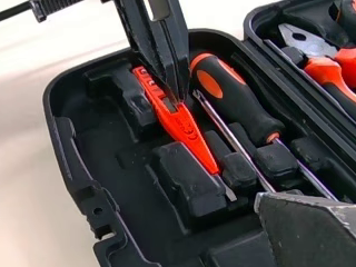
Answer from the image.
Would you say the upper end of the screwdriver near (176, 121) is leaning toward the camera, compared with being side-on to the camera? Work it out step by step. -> Ends: upper (134, 68); lower (218, 173)
Axis, lower to upper (right, down, forward): [-0.52, -0.66, 0.55]
Result: No.
